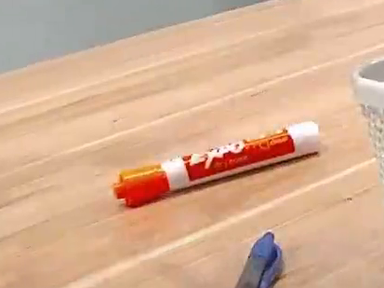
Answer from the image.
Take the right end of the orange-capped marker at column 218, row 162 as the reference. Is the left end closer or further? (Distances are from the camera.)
closer
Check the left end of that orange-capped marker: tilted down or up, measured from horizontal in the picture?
down
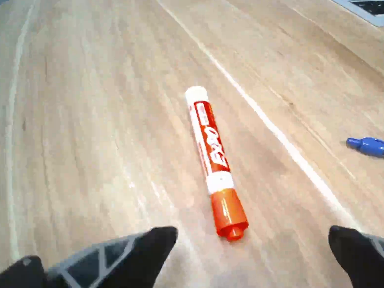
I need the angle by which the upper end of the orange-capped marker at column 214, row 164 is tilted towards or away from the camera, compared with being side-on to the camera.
37° away from the camera
